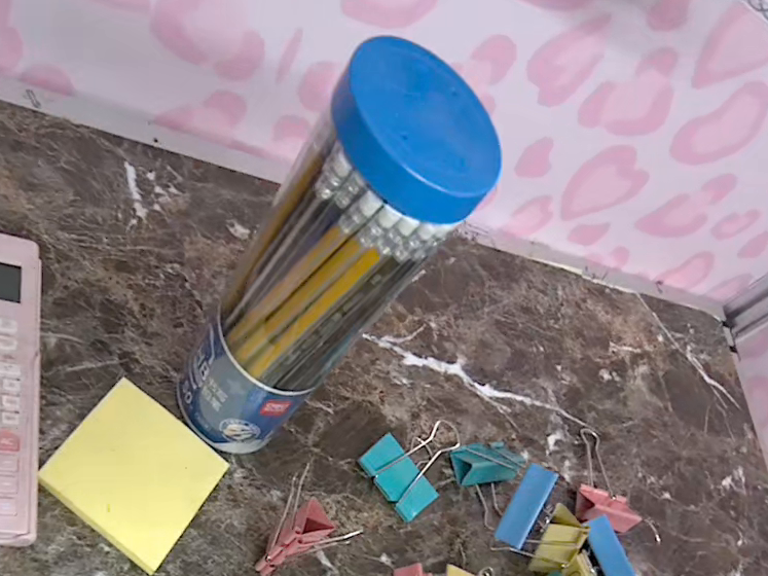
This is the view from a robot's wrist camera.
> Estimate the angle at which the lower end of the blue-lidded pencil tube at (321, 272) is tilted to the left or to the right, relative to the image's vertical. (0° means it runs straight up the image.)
left by 34°
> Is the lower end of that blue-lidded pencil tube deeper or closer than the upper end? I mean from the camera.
deeper
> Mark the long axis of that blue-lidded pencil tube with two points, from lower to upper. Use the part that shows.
(206, 440) and (457, 74)
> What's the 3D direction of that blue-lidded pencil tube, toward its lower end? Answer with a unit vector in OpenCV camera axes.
x=-0.54, y=0.59, z=0.60
